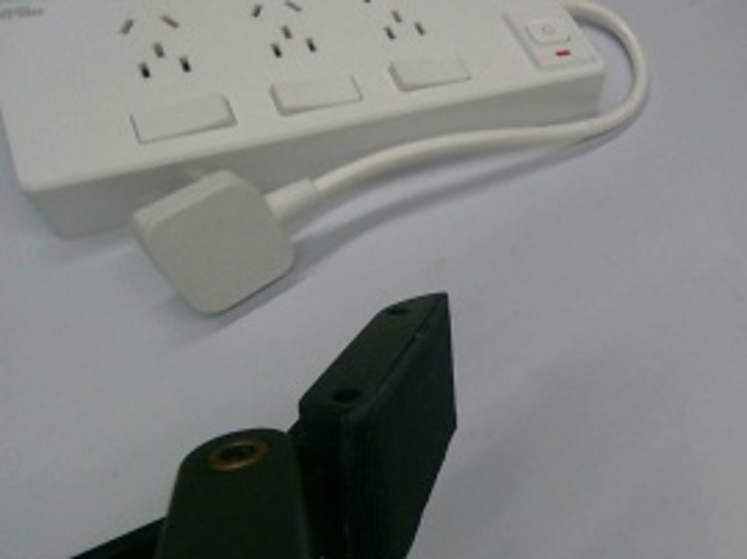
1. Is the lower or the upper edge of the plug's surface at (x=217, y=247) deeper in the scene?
Lower
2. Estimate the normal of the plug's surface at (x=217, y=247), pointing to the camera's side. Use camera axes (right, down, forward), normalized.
(0.42, 0.31, -0.85)
